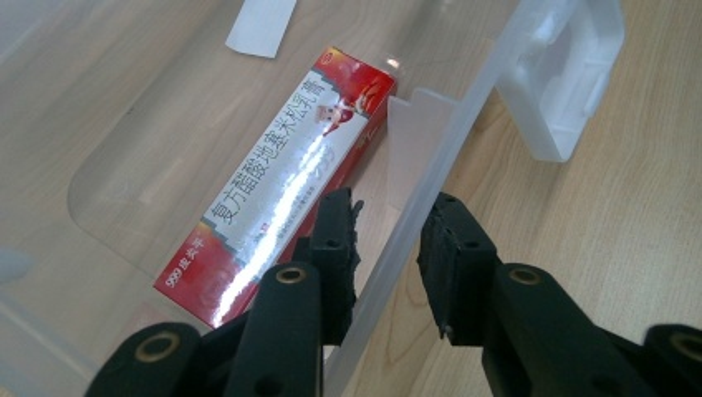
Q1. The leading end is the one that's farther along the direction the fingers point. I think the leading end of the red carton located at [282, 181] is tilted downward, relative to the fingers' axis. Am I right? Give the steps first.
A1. Ends: upper [373, 61]; lower [185, 309]
Axis, lower to upper (right, down, forward): [0.56, -0.80, 0.23]
Fingers: [0.00, -0.32, 0.95]
Result: no

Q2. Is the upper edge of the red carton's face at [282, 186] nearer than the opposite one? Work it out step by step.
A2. Normal (right, down, forward): [0.00, -0.27, -0.96]
Result: no

